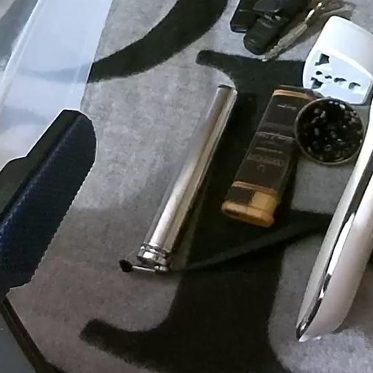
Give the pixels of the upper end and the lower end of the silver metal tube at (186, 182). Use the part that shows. (229, 86) and (144, 277)
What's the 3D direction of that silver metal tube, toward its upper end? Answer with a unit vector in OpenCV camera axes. [0.37, -0.85, 0.38]
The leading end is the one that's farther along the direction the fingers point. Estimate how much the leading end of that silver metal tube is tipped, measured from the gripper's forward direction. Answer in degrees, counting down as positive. -23
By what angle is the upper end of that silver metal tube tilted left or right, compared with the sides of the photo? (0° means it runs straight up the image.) 24 deg right
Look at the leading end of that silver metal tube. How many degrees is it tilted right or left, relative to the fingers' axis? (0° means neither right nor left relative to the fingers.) 16 deg right
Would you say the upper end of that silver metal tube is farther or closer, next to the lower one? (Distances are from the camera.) farther
